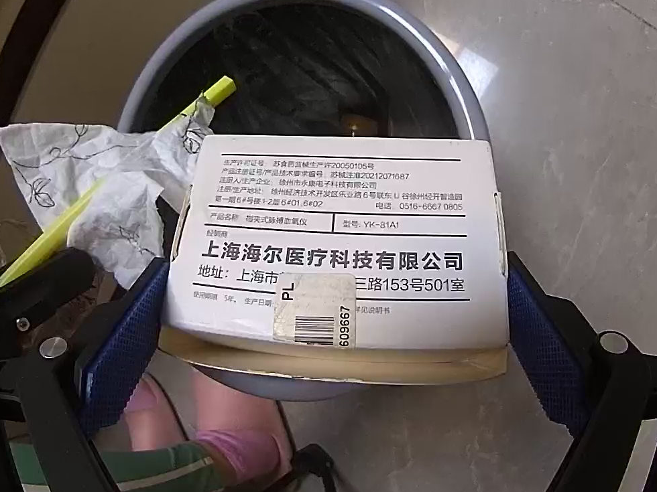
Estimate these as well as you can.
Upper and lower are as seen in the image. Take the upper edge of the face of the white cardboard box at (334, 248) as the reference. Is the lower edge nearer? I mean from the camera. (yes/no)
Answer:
Yes
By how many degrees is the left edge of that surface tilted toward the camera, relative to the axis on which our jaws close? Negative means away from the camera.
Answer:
-5
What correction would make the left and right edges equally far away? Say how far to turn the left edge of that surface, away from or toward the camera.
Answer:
Turn it 5° toward the camera
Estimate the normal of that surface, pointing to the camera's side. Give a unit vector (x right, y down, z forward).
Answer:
[-0.10, -0.37, -0.92]
